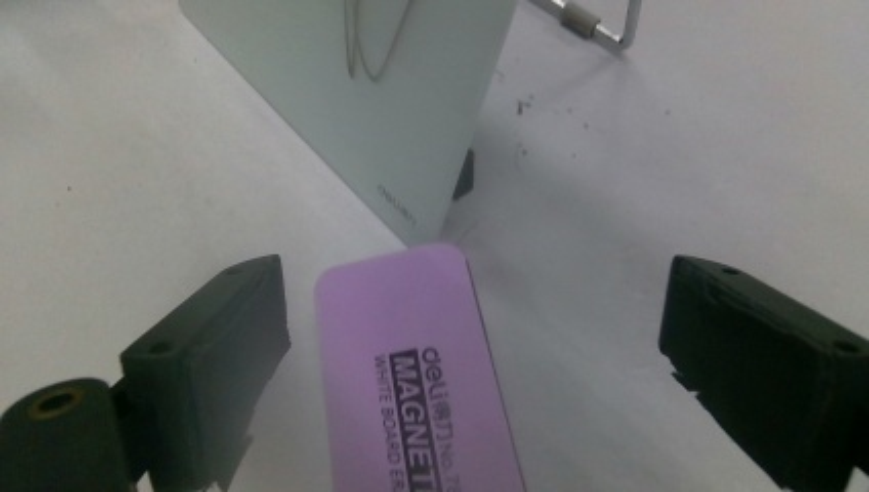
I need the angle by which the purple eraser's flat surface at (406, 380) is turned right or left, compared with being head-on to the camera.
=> left by 9°
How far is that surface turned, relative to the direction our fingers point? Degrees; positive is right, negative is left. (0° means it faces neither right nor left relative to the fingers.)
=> -8
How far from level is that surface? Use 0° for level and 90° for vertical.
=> 3°
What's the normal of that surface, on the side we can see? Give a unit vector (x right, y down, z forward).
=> (-0.10, -0.39, -0.91)
